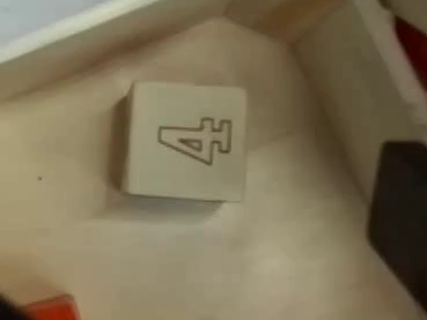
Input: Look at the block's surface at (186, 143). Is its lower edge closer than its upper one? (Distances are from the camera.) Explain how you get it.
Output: Normal (right, down, forward): (0.23, -0.21, -0.95)
Result: yes
